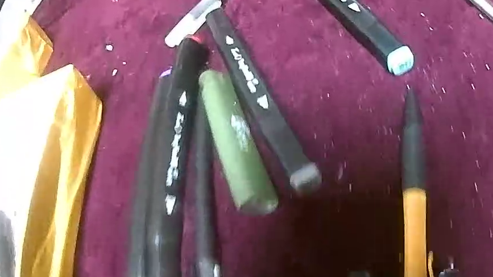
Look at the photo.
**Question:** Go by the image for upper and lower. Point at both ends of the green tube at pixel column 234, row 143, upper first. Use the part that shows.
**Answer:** column 213, row 67 and column 261, row 217

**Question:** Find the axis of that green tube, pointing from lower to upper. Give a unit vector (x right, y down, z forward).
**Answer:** (-0.28, -0.76, 0.59)

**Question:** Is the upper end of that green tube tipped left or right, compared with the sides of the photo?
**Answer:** left

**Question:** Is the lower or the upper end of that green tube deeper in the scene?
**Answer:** upper

